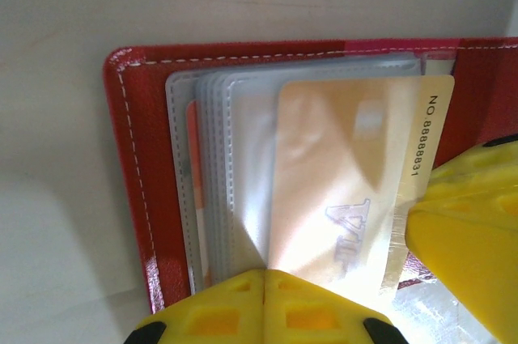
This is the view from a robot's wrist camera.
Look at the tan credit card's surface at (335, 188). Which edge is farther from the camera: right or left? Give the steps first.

Normal (right, down, forward): [0.40, 0.39, -0.83]
Result: The right edge.

